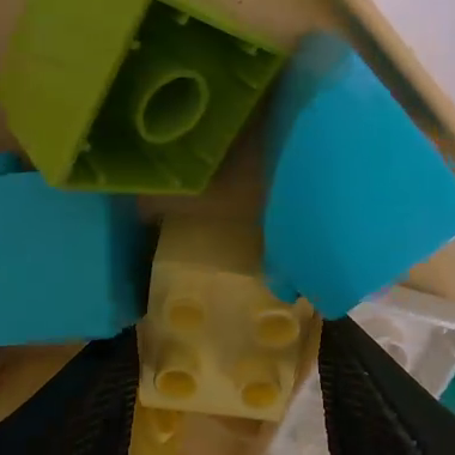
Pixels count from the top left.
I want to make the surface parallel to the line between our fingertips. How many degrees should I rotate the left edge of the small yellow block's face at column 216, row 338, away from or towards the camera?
Turn it 5 degrees towards the camera

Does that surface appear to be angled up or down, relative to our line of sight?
Down

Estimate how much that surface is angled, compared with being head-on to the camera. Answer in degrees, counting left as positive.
8

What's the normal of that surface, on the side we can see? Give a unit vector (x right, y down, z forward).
[-0.09, 0.30, -0.95]

